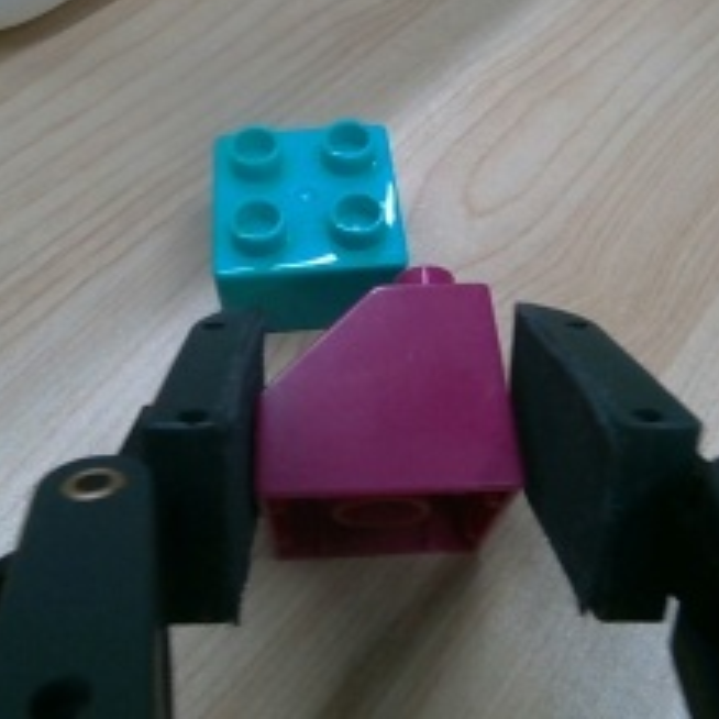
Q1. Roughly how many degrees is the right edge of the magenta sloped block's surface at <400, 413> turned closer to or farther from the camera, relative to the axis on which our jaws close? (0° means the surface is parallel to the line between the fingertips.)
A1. 2 deg closer

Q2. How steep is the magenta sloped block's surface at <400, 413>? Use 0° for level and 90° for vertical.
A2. 3 deg

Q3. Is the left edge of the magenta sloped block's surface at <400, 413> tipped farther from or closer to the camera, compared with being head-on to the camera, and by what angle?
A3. 4 deg closer

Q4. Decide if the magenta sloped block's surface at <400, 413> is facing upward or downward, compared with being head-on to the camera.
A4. up

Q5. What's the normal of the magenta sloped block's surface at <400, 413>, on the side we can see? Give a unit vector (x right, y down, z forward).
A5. (0.01, -0.51, -0.86)

